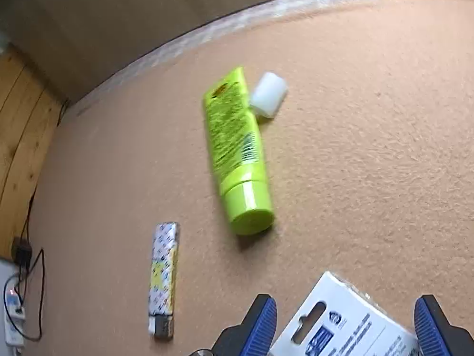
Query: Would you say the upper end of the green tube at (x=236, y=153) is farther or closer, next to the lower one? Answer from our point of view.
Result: farther
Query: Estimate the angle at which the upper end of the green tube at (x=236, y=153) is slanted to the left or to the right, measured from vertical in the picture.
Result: left by 11°
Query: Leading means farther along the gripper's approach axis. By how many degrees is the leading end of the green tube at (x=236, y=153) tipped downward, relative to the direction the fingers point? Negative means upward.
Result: -46
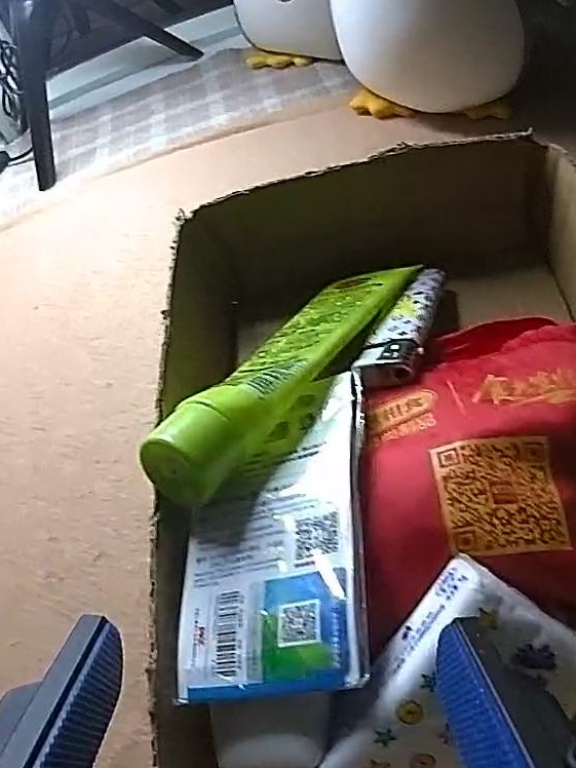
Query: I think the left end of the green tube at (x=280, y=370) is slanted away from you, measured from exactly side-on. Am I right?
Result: no
